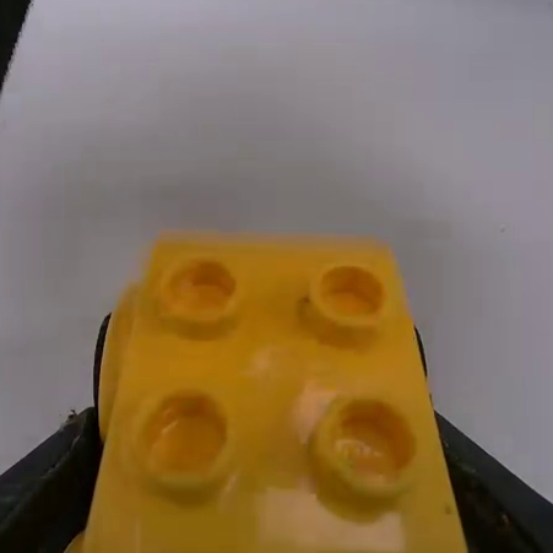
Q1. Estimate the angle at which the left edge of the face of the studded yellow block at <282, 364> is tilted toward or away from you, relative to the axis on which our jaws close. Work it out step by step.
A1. Normal (right, down, forward): (0.08, -0.59, -0.80)
Line between the fingertips: (1.00, -0.01, 0.05)
Result: Toward by 2°

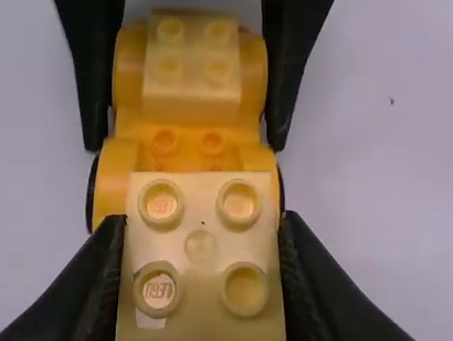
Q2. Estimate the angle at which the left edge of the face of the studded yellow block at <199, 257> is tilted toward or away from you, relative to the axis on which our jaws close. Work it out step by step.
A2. Normal (right, down, forward): (0.07, -0.33, -0.94)
Line between the fingertips: (1.00, -0.01, 0.04)
Result: Toward by 2°

